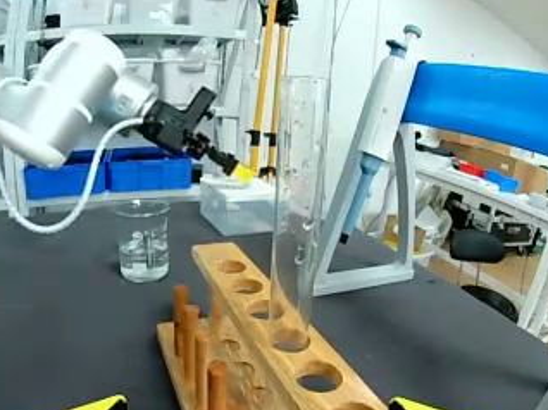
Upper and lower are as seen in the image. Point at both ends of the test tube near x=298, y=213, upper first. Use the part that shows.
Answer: x=306, y=77 and x=286, y=350
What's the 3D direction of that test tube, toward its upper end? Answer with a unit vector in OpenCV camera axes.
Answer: [0.05, -0.96, -0.27]
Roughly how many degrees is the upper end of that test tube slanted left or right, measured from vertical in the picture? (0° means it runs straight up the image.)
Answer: Right by 4 degrees
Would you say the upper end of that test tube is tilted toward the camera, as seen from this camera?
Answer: Yes
